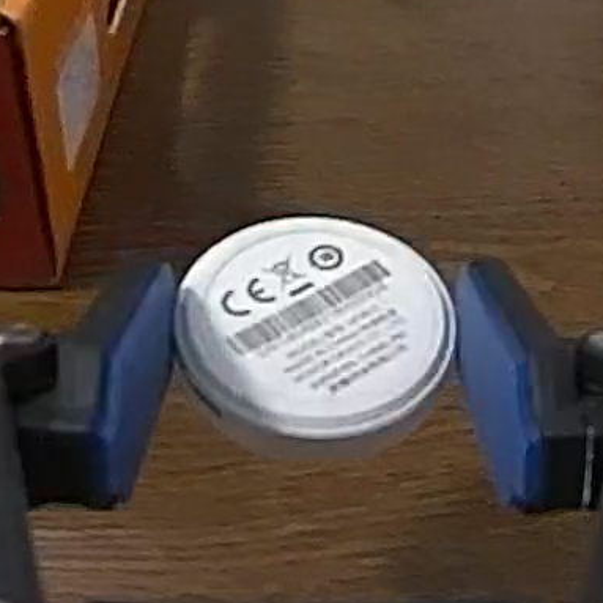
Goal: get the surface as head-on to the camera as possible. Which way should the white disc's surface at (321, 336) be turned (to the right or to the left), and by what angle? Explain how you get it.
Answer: Normal (right, down, forward): x=0.02, y=-0.69, z=-0.72
Result: turn it 2° left
